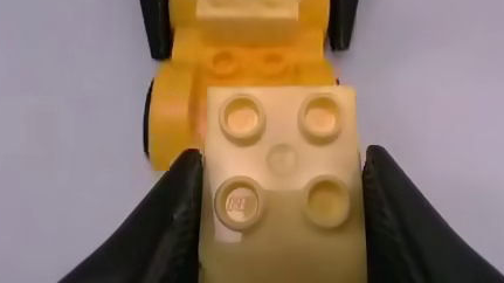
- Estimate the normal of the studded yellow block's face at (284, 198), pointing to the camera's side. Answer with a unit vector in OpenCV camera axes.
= (-0.07, -0.19, -0.98)
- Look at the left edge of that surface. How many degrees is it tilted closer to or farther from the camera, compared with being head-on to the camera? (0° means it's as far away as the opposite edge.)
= 0 degrees
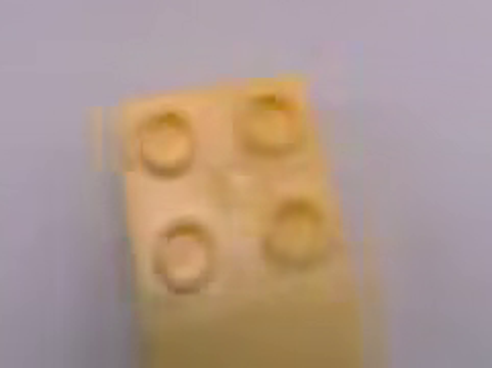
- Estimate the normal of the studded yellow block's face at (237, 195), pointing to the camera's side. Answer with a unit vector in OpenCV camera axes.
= (0.13, -0.17, -0.98)
